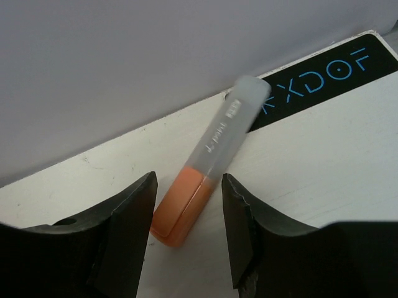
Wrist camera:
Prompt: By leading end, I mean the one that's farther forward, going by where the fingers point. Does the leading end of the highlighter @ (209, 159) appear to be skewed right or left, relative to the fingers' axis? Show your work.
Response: Ends: upper (258, 77); lower (160, 241)
Axis, lower to upper (right, down, forward): x=0.51, y=-0.82, z=0.28
Fingers: x=0.01, y=-0.77, z=0.64
Result: Right.

